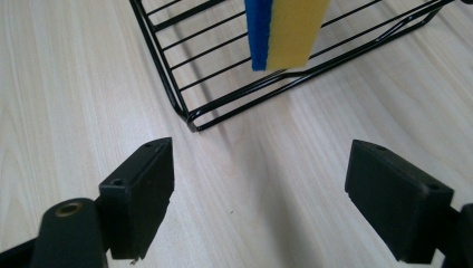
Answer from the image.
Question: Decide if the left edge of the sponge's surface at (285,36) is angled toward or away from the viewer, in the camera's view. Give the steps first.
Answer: Normal (right, down, forward): (0.08, 0.96, -0.28)
Result: Toward the viewer

